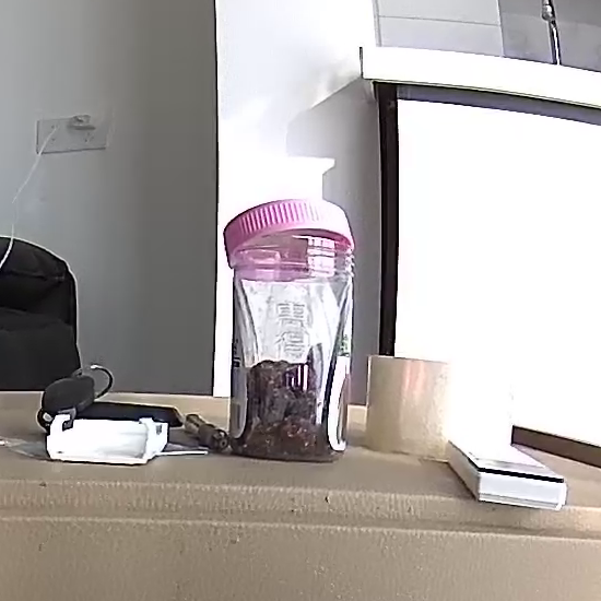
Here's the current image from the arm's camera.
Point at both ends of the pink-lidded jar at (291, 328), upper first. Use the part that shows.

(289, 198) and (288, 459)

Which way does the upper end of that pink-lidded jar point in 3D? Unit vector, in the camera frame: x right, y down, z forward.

[0.02, -0.95, 0.33]

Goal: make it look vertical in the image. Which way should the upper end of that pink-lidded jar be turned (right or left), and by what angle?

0°

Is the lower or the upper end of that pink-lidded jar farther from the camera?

the upper end

